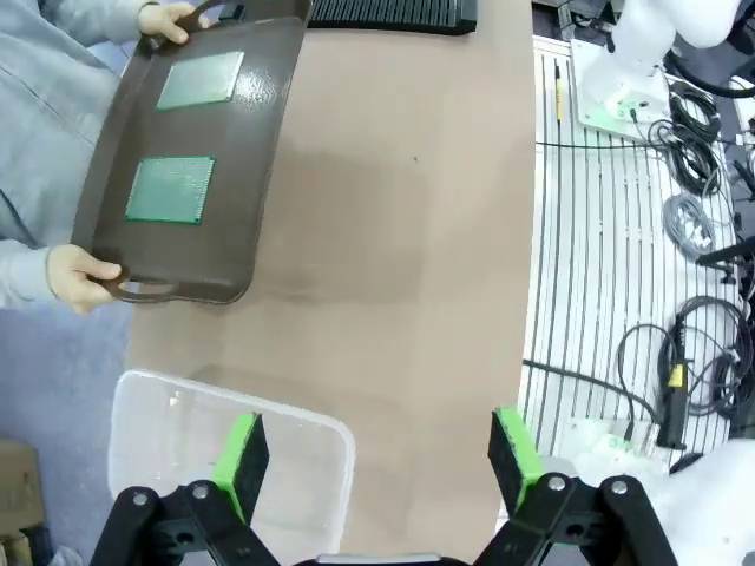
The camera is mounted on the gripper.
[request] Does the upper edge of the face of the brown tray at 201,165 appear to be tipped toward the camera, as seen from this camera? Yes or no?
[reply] no
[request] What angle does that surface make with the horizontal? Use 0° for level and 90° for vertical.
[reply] 7°
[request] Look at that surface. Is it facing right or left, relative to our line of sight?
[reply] left
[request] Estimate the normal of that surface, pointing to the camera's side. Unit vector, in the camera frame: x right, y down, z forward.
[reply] x=-0.18, y=-0.17, z=-0.97
